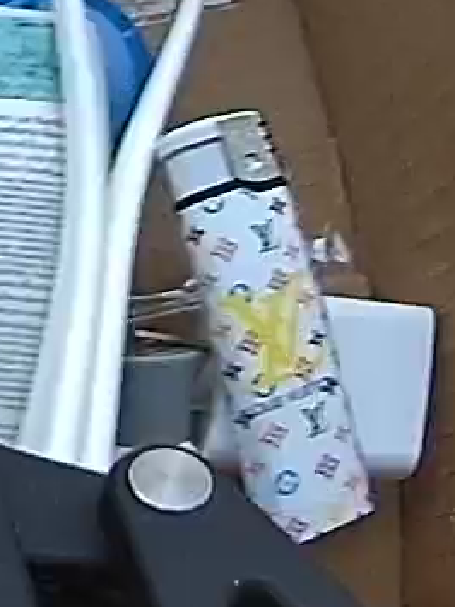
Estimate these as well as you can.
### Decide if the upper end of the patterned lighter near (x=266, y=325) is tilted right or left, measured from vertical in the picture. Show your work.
Ends: upper (x=201, y=116); lower (x=315, y=537)
Result: left

